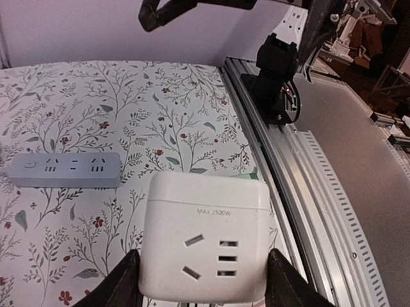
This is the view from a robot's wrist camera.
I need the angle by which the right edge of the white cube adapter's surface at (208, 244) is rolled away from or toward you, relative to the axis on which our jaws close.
away from me by 5°

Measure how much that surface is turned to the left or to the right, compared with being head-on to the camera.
to the right by 7°

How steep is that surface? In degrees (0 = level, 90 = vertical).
20°

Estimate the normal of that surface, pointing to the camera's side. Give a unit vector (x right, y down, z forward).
(0.10, -0.38, -0.92)

